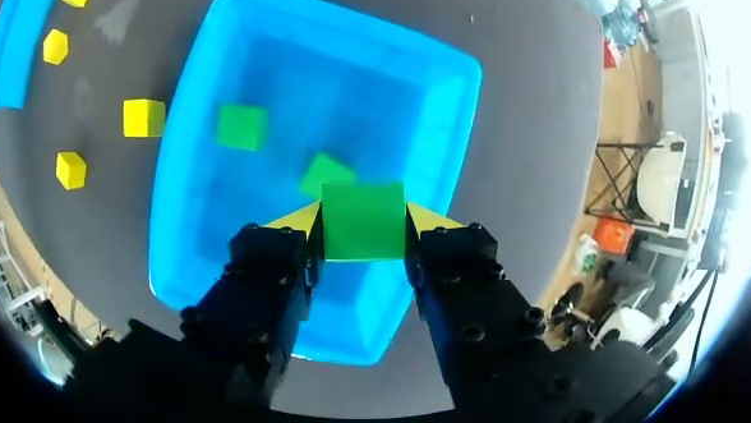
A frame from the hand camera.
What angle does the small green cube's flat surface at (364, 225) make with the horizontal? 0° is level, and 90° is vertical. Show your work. Normal (right, down, forward): x=0.02, y=0.11, z=-0.99
Up: x=0.16, y=0.29, z=-0.94
Result: 13 degrees.
